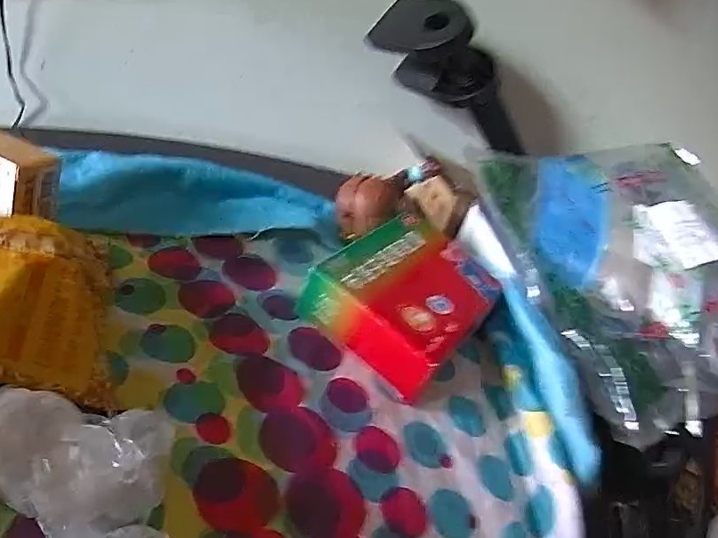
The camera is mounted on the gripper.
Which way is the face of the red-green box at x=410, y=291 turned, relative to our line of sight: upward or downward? up
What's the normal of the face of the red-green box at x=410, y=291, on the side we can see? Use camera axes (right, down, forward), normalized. [0.34, -0.76, -0.56]
